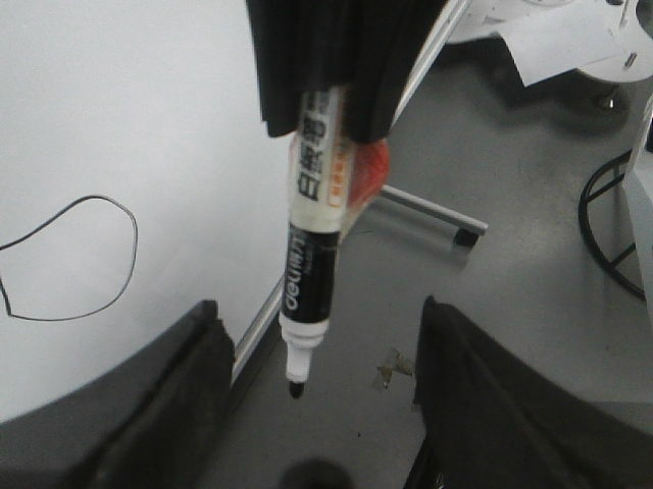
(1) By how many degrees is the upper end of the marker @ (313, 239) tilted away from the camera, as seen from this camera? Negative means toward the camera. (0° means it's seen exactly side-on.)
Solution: -21
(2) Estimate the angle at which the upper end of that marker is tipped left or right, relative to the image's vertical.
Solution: right by 5 degrees
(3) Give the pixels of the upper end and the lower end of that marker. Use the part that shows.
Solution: (327, 85) and (298, 398)
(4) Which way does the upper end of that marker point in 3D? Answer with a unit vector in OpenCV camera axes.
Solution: (0.09, -0.94, -0.33)
